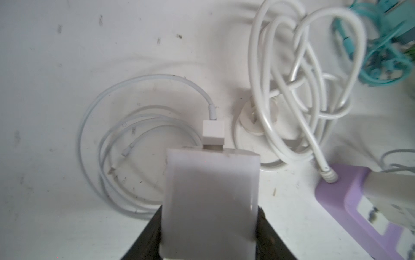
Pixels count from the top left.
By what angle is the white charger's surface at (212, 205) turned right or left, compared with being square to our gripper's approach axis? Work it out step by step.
Normal (right, down, forward): (0.00, -0.03, -1.00)
Fingers: (-0.02, -0.47, 0.89)
Result: left by 1°

